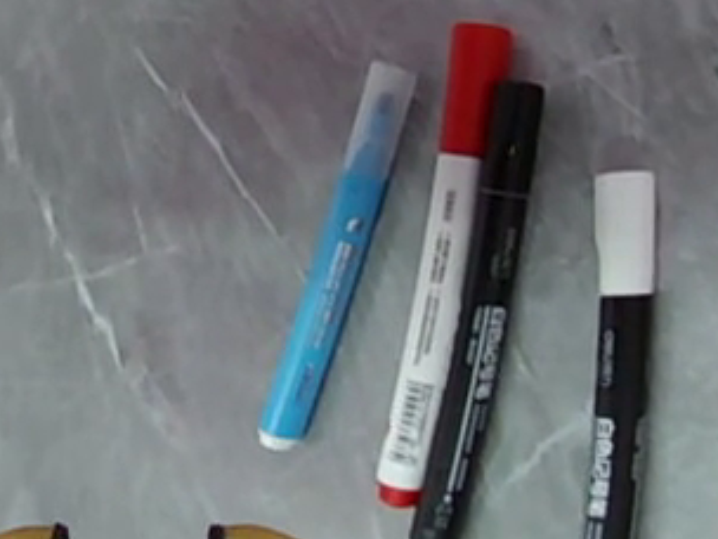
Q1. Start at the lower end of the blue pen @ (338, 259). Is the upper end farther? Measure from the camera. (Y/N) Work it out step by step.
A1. Ends: upper (395, 66); lower (273, 448)
Axis, lower to upper (right, down, forward): x=0.29, y=-0.92, z=-0.25
Result: N

